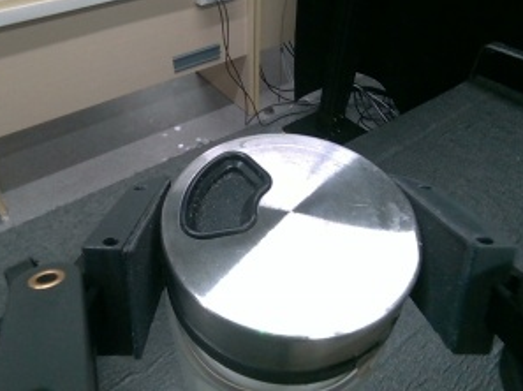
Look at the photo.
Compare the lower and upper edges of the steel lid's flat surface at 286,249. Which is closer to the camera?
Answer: lower
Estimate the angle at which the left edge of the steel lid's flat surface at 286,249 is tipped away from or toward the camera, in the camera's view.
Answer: 6° toward
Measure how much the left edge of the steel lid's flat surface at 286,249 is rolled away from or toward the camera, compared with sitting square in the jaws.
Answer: 0°
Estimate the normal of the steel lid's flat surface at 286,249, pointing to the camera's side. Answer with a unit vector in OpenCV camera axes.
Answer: x=0.04, y=-0.65, z=-0.76
